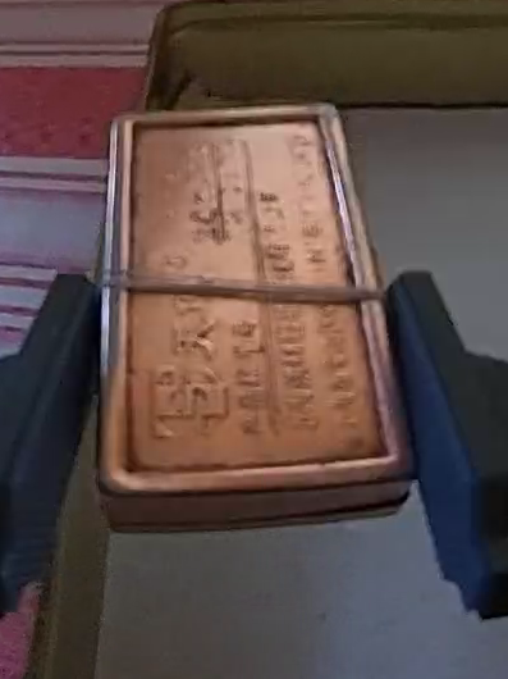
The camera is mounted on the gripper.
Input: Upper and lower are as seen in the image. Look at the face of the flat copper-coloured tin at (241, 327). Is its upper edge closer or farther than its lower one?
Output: Farther
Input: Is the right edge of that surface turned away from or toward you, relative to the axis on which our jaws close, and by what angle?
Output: Toward by 1 degree
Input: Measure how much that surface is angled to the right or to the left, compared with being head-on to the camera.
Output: 0 degrees
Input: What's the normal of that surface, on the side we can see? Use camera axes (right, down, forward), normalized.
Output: [0.01, -0.52, -0.85]
